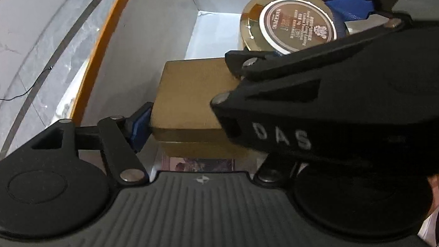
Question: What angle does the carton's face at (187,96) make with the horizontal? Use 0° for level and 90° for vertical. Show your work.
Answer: Normal (right, down, forward): x=0.05, y=-0.54, z=-0.84
Up: x=-0.19, y=-0.11, z=-0.98
Result: 30 deg

